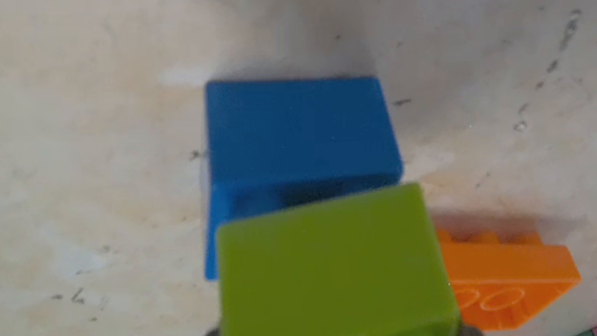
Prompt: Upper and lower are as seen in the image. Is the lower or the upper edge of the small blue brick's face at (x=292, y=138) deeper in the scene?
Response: the upper edge

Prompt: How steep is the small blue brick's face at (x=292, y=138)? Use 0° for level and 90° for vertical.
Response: 87 degrees

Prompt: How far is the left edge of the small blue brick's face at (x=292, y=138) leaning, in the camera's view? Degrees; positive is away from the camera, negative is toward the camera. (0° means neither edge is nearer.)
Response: -6

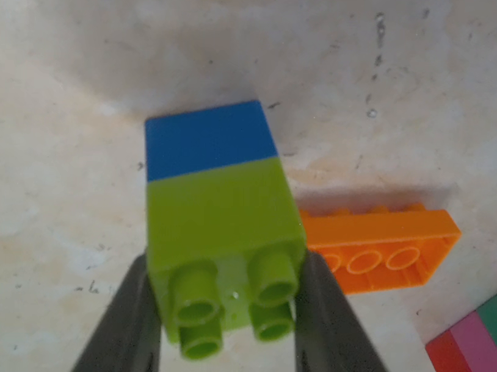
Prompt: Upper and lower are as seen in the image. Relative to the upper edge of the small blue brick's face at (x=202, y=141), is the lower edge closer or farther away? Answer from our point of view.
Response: closer

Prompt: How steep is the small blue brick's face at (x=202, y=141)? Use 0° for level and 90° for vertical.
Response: 74 degrees

